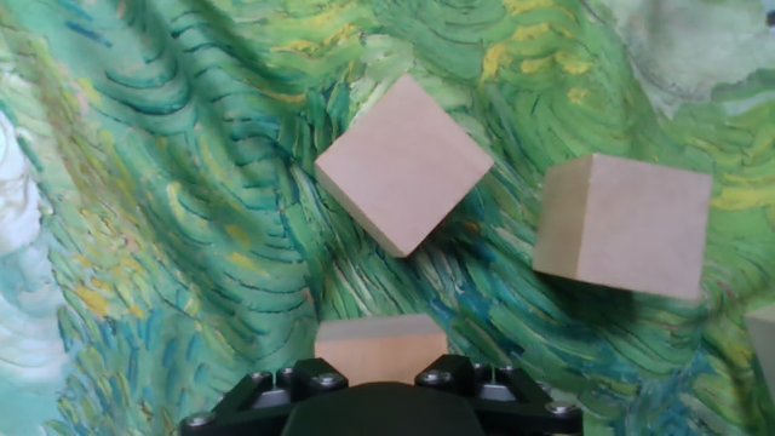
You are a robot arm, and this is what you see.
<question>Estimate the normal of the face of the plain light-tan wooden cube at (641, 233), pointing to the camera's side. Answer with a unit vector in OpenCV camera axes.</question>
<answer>(0.07, -0.03, -1.00)</answer>
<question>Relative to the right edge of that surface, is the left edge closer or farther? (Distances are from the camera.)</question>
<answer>Closer.</answer>
